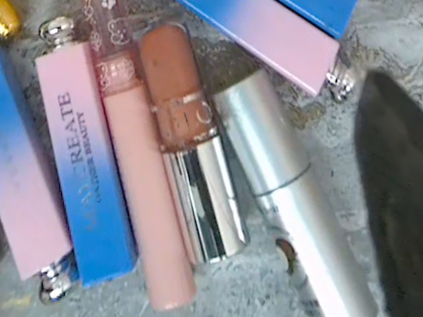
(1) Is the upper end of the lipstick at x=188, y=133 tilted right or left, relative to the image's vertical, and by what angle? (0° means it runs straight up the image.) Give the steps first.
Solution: Ends: upper x=159, y=26; lower x=222, y=258
Result: Left by 15°.
